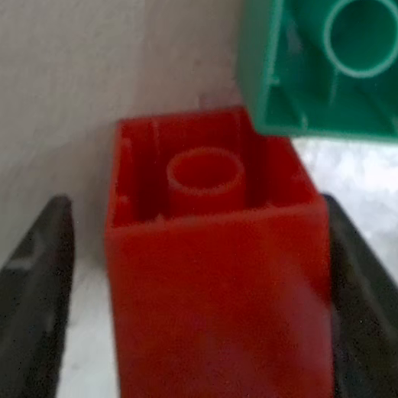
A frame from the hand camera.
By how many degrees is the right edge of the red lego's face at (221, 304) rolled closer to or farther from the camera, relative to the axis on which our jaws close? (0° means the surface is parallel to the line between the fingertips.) farther by 4 degrees
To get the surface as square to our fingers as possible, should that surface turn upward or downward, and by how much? turn it down by 26 degrees
